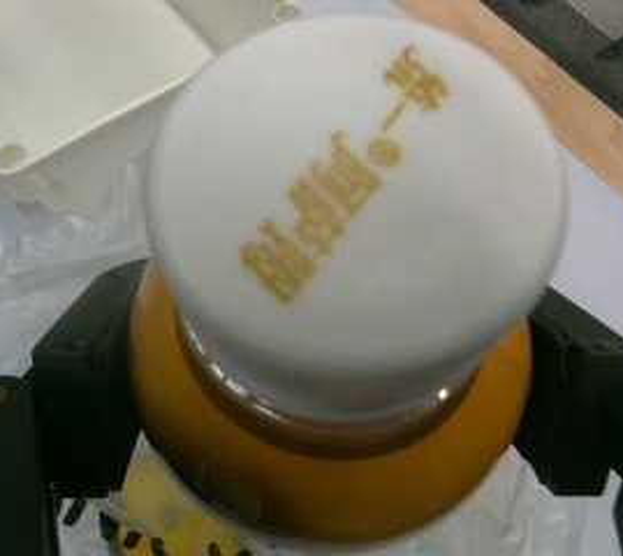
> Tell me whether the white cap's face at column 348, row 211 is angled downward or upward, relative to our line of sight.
Up
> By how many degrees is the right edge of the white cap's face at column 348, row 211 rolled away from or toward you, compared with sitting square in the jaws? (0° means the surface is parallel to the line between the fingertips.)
Toward by 1°
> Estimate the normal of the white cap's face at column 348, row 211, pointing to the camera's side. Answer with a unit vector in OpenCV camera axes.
(0.04, -0.25, -0.97)
